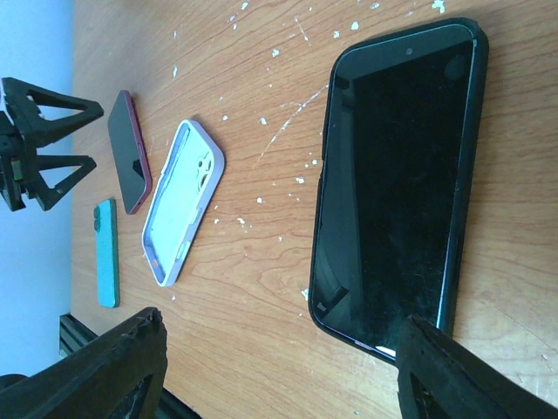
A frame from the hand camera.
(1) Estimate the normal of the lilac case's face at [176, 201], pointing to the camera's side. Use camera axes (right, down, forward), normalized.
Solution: (-0.71, 0.00, -0.70)
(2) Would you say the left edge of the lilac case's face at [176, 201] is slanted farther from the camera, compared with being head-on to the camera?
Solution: Yes.
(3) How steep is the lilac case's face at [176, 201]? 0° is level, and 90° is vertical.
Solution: 1°.
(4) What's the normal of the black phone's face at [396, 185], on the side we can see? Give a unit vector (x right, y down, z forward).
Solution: (-0.74, 0.00, -0.68)
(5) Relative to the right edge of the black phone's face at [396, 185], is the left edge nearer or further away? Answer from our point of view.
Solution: Further away.
